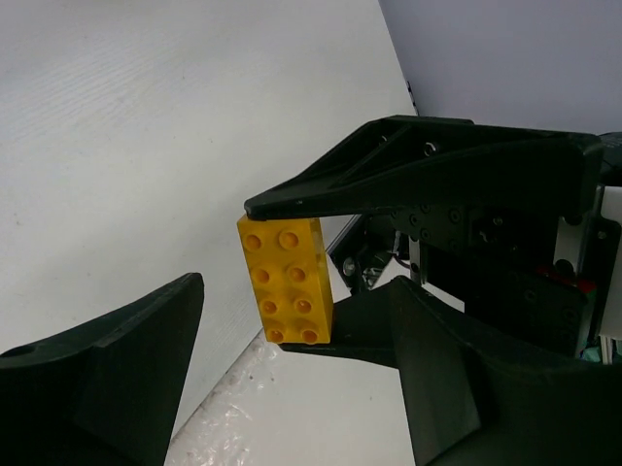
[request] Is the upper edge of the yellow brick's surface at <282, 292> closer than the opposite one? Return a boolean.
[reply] True
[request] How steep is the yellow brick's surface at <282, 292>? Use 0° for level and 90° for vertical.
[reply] 56 degrees.
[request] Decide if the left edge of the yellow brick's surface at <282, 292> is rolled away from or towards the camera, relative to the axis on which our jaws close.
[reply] Away.
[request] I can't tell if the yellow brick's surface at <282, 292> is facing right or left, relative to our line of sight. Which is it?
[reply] Left.
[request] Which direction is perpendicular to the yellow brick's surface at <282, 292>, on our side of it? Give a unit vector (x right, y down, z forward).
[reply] x=-0.15, y=0.36, z=-0.92
